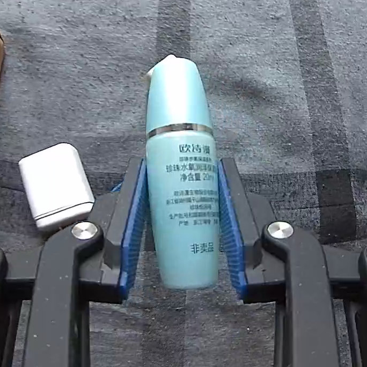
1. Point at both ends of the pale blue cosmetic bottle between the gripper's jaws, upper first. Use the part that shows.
x=174, y=54 and x=191, y=290
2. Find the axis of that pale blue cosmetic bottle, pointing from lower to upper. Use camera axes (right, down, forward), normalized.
(-0.07, -0.98, 0.19)
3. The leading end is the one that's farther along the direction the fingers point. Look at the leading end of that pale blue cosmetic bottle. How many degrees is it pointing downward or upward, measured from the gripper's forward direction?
47 deg up
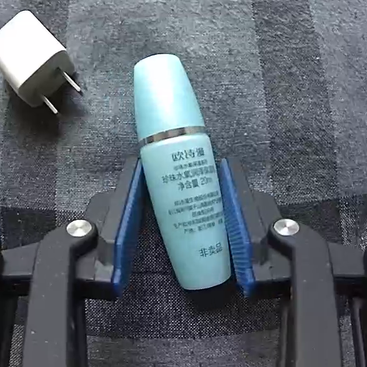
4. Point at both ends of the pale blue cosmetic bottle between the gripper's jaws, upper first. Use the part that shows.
x=152, y=55 and x=206, y=288
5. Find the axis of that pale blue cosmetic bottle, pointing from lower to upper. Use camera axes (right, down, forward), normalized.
(-0.22, -0.97, 0.04)
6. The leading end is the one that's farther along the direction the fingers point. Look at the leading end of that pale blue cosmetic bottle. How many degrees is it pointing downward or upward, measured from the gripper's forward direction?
55 deg up
